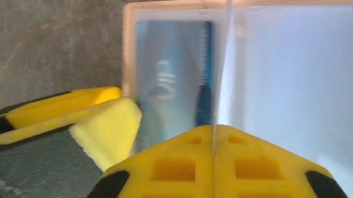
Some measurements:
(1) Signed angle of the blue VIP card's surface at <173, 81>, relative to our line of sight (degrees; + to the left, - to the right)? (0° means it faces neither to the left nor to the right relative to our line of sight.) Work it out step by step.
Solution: Normal (right, down, forward): x=-0.68, y=0.08, z=-0.73
Result: 44
